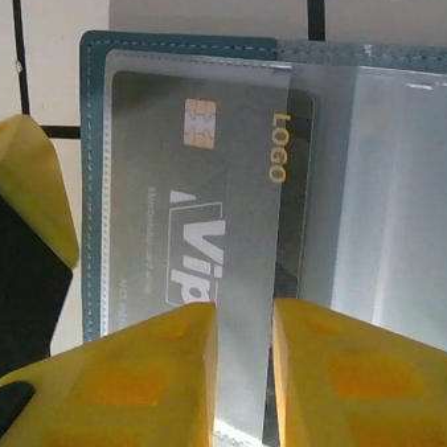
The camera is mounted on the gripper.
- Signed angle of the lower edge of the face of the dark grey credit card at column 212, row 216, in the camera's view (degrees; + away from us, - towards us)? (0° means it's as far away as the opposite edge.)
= 16
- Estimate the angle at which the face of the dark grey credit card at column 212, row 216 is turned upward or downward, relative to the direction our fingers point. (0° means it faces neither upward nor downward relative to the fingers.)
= 20 degrees up
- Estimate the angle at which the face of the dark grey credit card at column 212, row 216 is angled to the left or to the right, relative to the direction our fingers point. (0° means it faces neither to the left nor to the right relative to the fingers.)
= 31 degrees left
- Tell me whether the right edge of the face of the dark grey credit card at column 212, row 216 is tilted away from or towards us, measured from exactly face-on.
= towards
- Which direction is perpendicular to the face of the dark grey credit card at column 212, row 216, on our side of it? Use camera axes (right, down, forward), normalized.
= x=-0.52, y=0.25, z=-0.82
